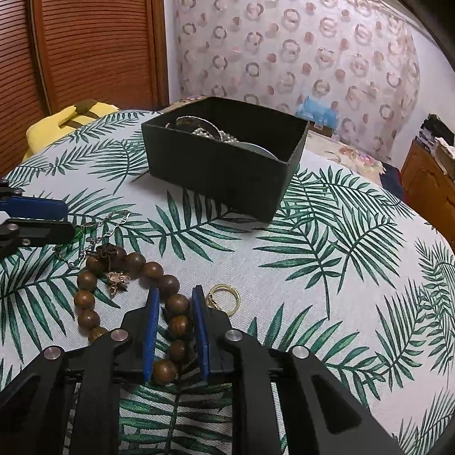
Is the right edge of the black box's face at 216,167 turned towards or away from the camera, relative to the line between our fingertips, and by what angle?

37 degrees towards

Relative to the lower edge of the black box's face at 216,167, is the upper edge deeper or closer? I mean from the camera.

closer

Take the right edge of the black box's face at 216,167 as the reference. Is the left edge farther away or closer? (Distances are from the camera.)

farther away

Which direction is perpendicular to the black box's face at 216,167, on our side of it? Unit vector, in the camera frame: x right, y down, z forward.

[-0.47, 0.62, -0.63]

